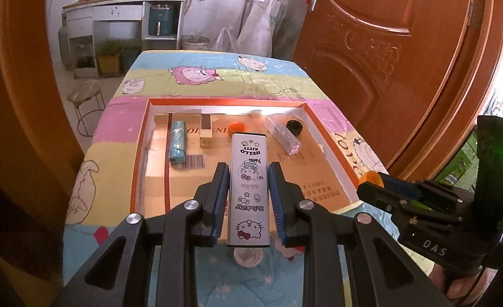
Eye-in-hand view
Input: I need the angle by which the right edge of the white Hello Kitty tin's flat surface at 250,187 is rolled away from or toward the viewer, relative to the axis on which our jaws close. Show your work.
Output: Normal (right, down, forward): (0.16, -0.47, -0.87)
Line between the fingertips: (1.00, 0.00, 0.02)
Result: away by 8°
